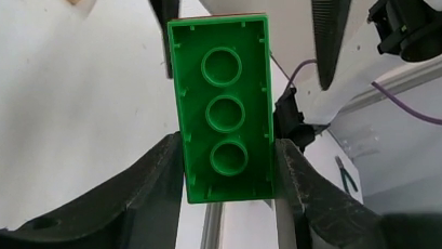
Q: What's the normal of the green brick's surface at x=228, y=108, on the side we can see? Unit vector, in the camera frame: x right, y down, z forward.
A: (-0.05, 0.25, -0.97)
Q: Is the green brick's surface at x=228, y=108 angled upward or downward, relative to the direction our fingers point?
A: Up.
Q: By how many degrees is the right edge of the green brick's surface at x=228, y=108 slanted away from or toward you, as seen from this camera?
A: 2 degrees toward.
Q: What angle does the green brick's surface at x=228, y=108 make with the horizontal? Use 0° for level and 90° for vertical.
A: 69 degrees.
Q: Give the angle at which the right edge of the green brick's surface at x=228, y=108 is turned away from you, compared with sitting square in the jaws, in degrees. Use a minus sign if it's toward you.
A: 1
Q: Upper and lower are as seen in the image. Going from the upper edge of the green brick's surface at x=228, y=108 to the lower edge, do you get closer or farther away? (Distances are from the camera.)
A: Farther away.
